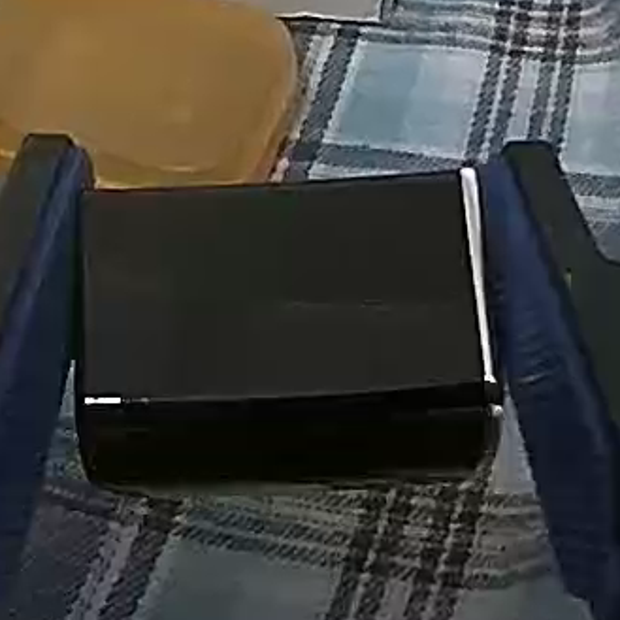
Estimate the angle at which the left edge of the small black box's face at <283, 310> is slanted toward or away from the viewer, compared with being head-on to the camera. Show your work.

Normal (right, down, forward): x=0.04, y=-0.34, z=-0.94
Result: 1 degree toward

